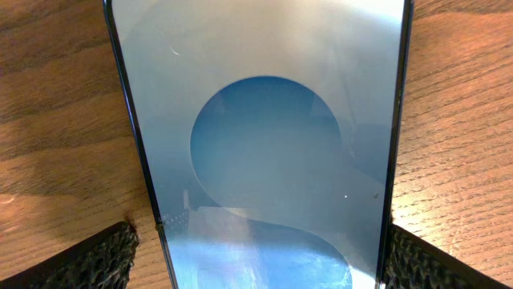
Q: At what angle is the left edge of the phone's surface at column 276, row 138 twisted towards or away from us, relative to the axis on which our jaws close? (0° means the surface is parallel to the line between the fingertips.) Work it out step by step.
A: Normal (right, down, forward): [-0.02, 0.33, -0.94]
Line between the fingertips: [1.00, 0.01, -0.01]
Result: 1° away from us.
